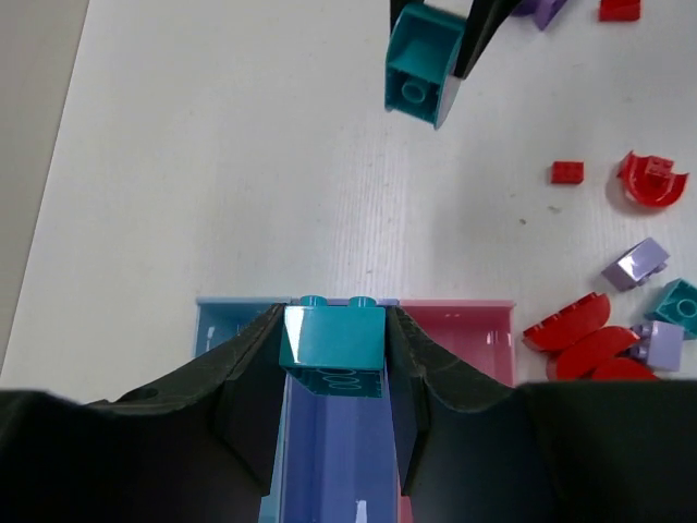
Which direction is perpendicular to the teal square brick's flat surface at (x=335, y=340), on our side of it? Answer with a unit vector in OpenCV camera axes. [-0.11, -0.40, -0.91]
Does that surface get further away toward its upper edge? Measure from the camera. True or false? true
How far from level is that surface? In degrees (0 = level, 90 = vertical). 10°
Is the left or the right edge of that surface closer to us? the right edge
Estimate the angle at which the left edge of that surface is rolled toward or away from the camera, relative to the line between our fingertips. away from the camera by 6°
